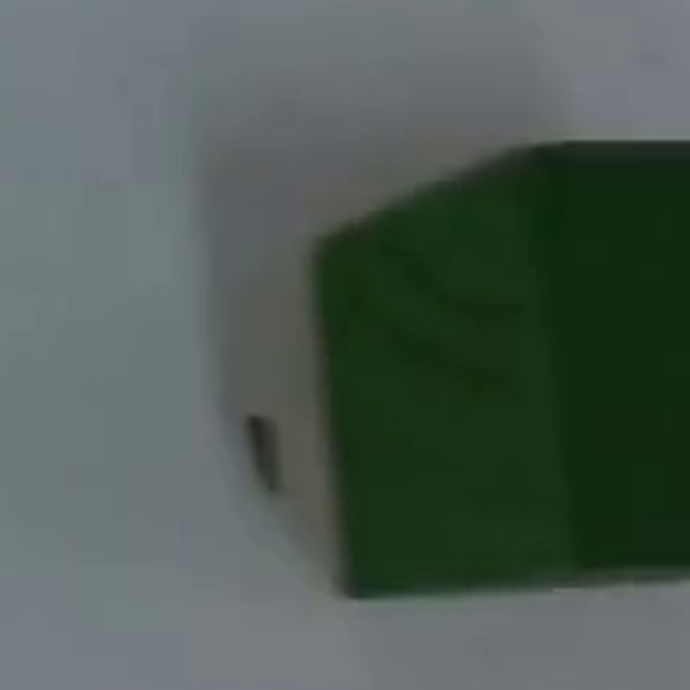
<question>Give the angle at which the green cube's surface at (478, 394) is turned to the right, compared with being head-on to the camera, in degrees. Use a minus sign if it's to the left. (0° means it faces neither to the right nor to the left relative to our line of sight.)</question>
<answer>-60</answer>
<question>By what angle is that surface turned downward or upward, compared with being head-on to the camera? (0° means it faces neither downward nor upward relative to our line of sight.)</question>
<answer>Down by 6 degrees.</answer>
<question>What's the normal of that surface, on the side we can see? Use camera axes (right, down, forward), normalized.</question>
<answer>x=-0.89, y=0.04, z=-0.45</answer>
